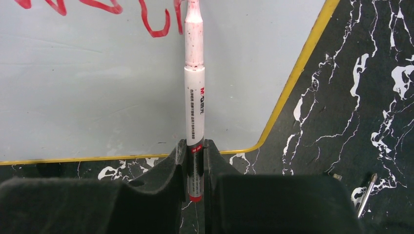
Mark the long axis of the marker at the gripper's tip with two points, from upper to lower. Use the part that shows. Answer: (x=194, y=0) and (x=195, y=202)
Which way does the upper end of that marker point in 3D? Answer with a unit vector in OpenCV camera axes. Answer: [0.02, -0.86, -0.51]
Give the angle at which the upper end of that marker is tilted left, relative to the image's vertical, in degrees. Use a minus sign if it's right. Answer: 0
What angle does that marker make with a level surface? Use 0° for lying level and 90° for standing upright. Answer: 30 degrees.
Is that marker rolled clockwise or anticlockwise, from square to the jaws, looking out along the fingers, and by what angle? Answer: Clockwise by 1 degree.
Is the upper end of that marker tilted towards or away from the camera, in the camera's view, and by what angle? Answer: Towards by 34 degrees.
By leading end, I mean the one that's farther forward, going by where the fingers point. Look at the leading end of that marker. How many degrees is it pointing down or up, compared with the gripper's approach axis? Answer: Up by 71 degrees.
